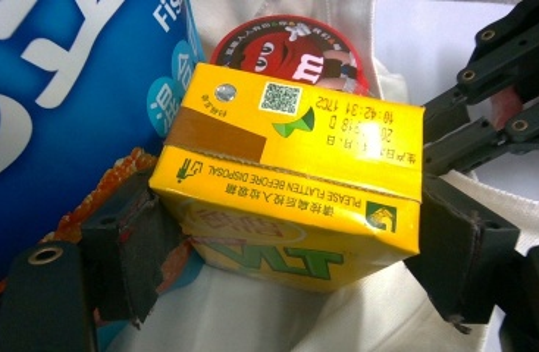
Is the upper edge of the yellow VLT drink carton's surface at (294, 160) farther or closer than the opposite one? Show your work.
Normal (right, down, forward): [0.04, -0.38, -0.93]
Result: farther
